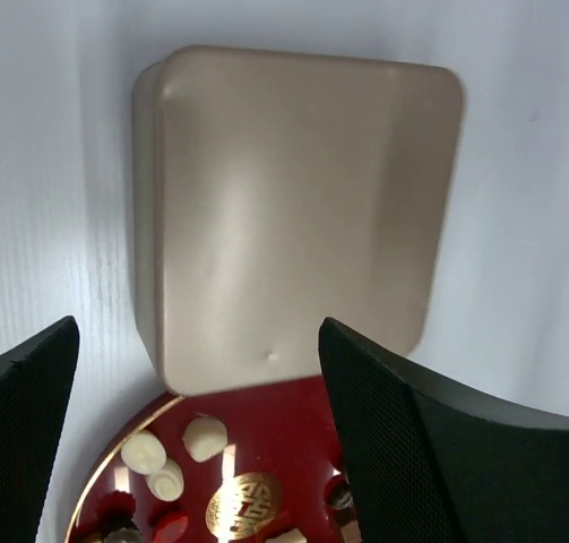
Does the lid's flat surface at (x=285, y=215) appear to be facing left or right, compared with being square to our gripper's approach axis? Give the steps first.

Normal (right, down, forward): [0.46, 0.29, -0.84]
Fingers: [-0.12, -0.77, 0.63]
Result: right

